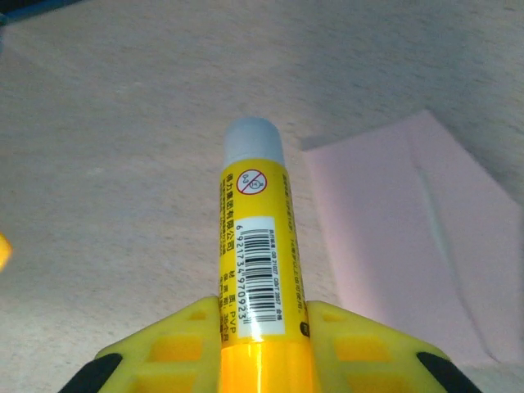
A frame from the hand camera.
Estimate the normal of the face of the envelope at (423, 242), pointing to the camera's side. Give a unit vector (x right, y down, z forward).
x=-0.37, y=-0.18, z=-0.91
